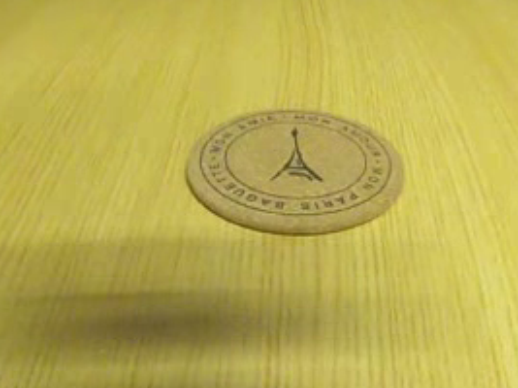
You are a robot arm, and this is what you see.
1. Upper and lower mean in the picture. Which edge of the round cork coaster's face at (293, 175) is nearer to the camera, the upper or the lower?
lower
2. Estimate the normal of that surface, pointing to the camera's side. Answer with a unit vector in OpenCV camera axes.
[0.00, -0.77, -0.63]
